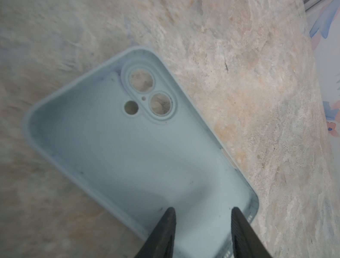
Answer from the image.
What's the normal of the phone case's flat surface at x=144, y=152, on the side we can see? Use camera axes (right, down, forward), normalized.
x=0.37, y=-0.11, z=-0.92
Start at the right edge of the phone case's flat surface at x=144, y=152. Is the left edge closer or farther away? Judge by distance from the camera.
Closer.
